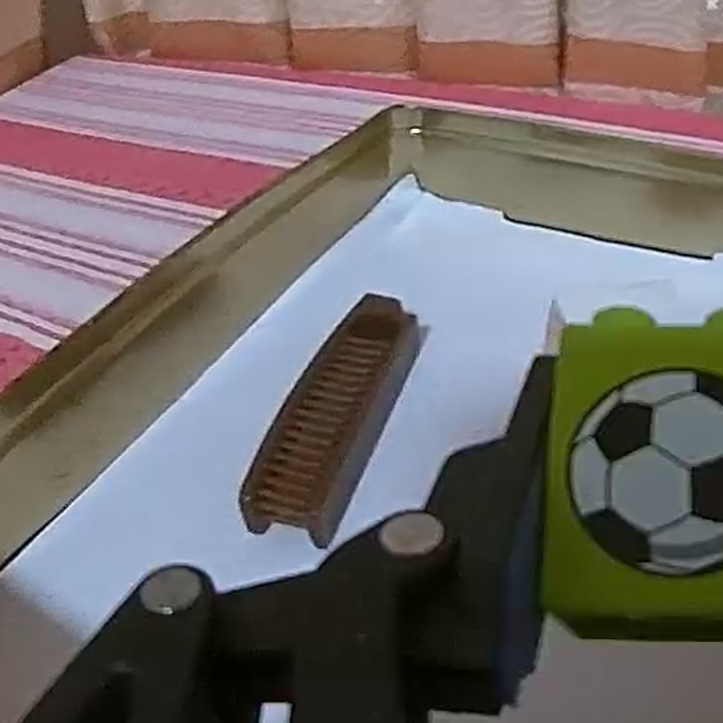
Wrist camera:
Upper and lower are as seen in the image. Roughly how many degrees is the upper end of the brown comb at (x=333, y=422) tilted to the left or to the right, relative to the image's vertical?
To the right by 28 degrees
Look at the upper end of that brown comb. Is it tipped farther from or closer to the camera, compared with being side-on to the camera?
Farther from the camera
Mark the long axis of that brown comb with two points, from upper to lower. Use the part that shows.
(x=400, y=299) and (x=270, y=545)
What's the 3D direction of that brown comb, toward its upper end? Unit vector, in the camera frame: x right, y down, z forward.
(0.35, -0.60, 0.72)
